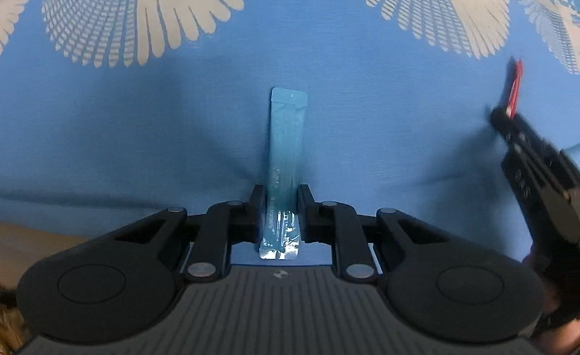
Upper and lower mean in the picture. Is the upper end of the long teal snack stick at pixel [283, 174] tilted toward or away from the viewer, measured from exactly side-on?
Away.
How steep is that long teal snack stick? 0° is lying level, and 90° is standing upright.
14°.
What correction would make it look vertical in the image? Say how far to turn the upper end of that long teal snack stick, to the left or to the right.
Turn it left by 4°.
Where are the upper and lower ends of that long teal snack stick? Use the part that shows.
[289, 88] and [277, 260]
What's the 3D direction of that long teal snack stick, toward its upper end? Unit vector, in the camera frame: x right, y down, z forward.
[0.06, -0.97, 0.25]
